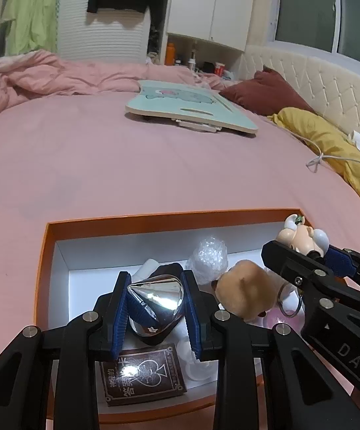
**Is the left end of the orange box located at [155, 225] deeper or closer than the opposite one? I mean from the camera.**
Closer

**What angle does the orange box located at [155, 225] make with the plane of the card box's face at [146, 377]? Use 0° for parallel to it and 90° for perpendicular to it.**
0 degrees

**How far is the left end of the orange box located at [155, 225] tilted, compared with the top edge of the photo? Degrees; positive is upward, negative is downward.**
-6

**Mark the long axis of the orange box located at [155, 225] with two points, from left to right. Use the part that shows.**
[6, 239] and [304, 210]

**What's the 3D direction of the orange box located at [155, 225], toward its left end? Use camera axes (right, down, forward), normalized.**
(-0.93, 0.08, -0.35)

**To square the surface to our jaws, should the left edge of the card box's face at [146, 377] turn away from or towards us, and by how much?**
Turn it 8 degrees away from us

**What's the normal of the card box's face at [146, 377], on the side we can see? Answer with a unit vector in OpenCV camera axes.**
(0.24, -0.61, -0.75)

